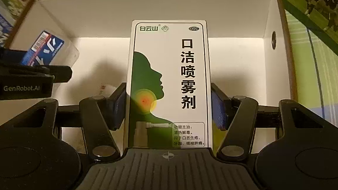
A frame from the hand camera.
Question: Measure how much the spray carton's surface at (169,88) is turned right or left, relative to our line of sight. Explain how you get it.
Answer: Normal (right, down, forward): (-0.02, -0.22, -0.97)
Result: Left by 1°

